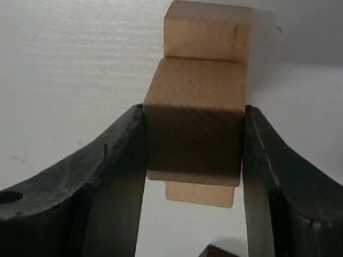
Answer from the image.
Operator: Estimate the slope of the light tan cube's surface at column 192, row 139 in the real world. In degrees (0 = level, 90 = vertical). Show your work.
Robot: Normal (right, down, forward): [-0.15, 0.53, -0.84]
Up: [-0.19, 0.63, -0.75]
Result: 8 degrees
